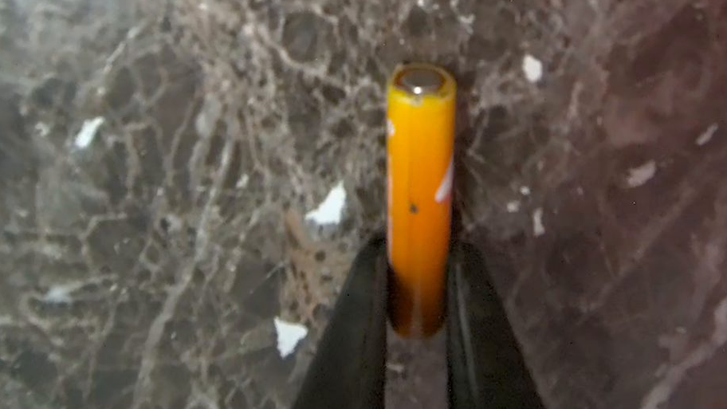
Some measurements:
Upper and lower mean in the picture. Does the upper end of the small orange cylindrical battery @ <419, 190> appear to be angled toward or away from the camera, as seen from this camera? Toward the camera
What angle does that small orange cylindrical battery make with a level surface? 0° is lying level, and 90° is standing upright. 1°
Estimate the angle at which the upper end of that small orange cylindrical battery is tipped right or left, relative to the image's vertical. 1° right
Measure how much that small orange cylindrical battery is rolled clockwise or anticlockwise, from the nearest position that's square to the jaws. 0°
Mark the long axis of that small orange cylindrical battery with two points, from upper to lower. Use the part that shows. <421, 64> and <417, 337>
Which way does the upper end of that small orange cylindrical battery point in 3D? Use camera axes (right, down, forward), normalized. (-0.03, -0.76, -0.64)
